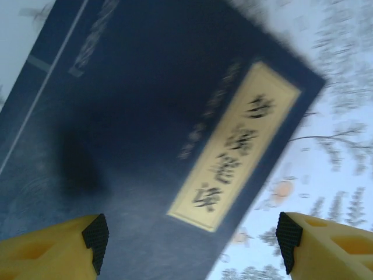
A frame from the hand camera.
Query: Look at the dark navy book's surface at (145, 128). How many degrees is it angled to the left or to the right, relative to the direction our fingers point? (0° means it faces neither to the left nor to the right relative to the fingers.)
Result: right by 14°
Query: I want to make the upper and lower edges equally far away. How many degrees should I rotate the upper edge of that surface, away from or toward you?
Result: turn it away from me by 11°
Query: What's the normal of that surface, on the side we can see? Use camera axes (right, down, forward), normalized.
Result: (0.22, 0.24, -0.95)
